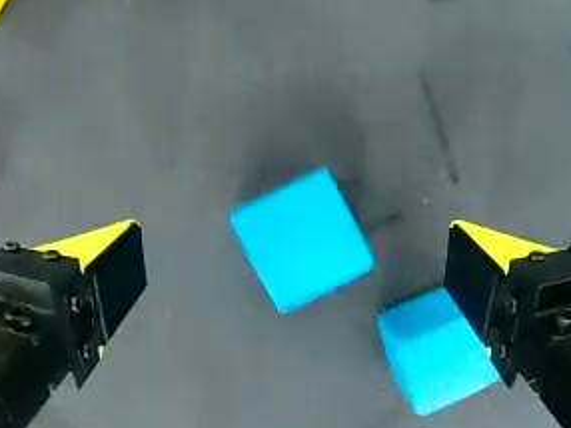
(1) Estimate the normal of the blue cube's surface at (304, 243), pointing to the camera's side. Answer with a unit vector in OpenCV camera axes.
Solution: [-0.07, 0.04, -1.00]
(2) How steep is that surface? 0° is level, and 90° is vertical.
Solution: 6°
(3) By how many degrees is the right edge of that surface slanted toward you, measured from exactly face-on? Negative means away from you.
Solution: 1
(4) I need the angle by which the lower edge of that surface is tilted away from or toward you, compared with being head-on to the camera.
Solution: 6° away
